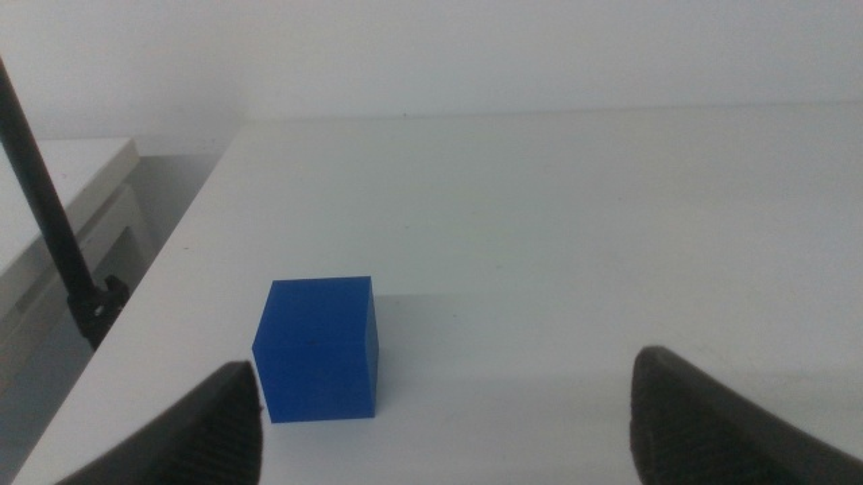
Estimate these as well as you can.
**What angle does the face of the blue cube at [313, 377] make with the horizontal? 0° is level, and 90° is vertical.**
89°

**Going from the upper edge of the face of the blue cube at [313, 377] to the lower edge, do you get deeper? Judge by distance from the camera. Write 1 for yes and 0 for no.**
1

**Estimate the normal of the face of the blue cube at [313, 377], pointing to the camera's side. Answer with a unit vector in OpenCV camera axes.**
x=0.07, y=0.56, z=-0.82

